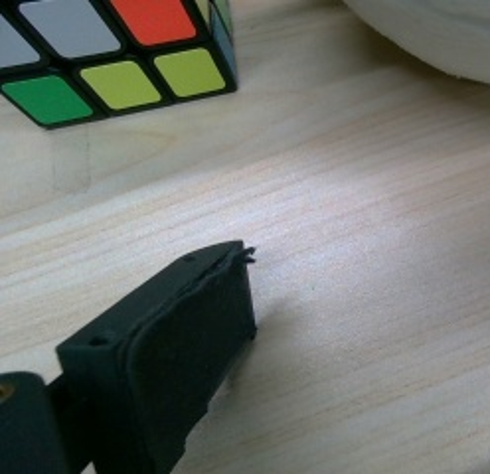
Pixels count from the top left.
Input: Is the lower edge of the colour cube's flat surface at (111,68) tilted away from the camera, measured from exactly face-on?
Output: Yes.
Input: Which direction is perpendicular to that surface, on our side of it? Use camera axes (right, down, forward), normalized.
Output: [0.08, 0.87, -0.48]
